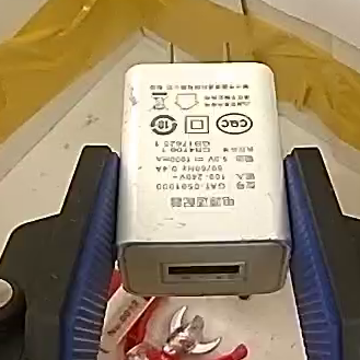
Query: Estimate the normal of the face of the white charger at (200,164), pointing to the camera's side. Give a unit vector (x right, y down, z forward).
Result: [-0.06, -0.53, -0.85]
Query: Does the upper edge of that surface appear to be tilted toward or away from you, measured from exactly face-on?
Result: Away.
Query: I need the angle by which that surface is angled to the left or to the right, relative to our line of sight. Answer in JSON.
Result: {"direction": "left", "degrees": 2}
